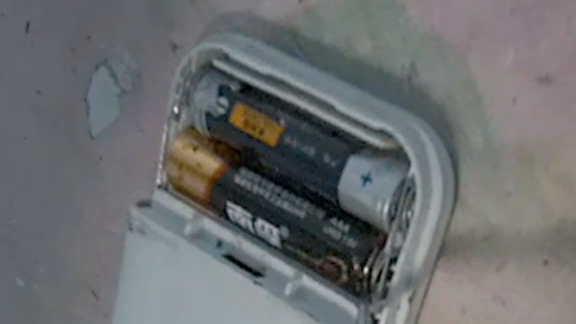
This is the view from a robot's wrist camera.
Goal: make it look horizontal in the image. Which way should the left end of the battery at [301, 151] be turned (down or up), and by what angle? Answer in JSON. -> {"turn": "down", "degrees": 27}
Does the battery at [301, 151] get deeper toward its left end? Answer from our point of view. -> Yes.
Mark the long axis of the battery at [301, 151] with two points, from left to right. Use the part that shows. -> [192, 95] and [405, 205]
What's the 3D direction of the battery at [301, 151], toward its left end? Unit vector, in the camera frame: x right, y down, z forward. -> (-0.77, -0.36, 0.53)
